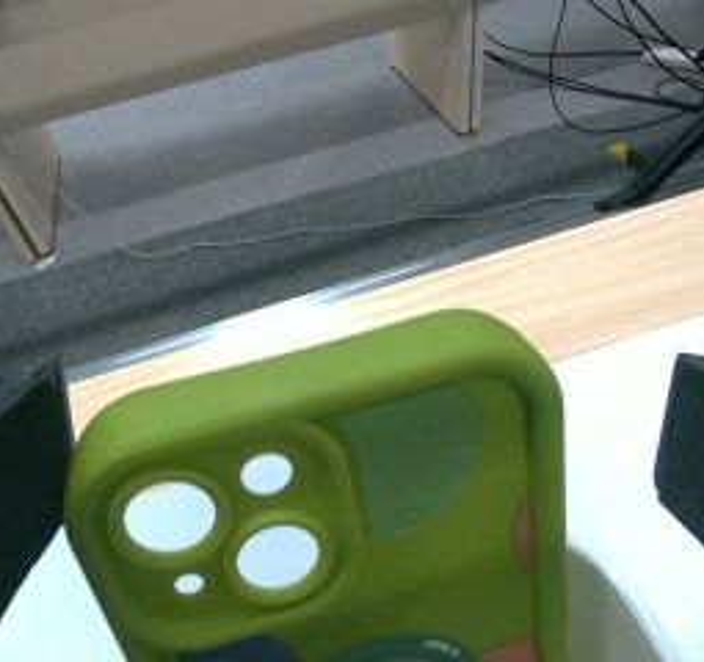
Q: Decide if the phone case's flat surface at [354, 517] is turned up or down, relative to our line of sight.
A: Down.
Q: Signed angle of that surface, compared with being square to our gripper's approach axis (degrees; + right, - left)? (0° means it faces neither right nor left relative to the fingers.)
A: 7
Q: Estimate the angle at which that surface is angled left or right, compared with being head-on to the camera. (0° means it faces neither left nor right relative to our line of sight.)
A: Right by 14°.
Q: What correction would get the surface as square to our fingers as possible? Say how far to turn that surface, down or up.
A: Turn it up by 6°.
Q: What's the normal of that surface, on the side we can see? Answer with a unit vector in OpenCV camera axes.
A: [0.18, 0.39, -0.90]
